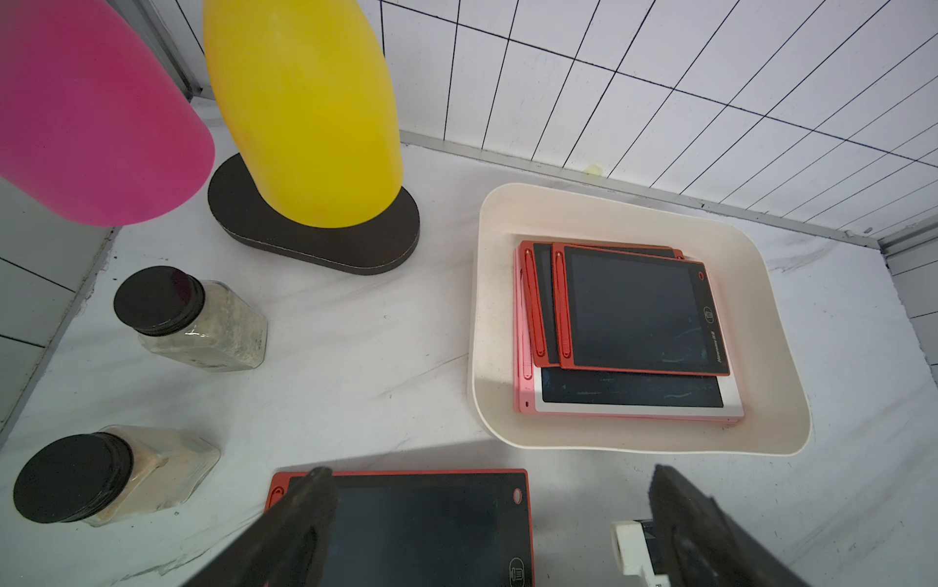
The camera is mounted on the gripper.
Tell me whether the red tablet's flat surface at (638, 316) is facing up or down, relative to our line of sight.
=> up
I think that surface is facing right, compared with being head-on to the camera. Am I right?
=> yes
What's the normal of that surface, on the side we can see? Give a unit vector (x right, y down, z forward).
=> x=0.20, y=-0.34, z=-0.92
